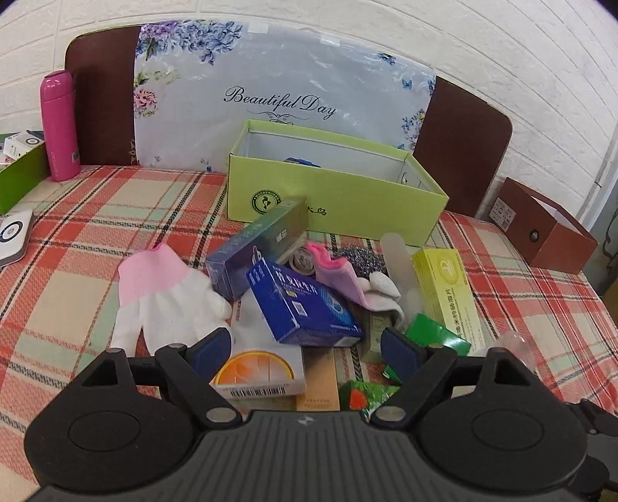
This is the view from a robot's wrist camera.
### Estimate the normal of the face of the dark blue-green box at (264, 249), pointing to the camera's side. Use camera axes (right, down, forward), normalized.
x=0.88, y=0.10, z=-0.46

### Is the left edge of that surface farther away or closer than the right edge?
closer

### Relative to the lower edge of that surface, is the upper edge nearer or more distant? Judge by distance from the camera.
nearer

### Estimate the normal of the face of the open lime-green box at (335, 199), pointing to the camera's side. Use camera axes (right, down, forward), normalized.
x=0.06, y=0.67, z=-0.74

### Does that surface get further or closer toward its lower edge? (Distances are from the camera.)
further

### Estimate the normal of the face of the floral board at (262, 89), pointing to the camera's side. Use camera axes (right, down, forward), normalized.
x=0.09, y=0.62, z=-0.78

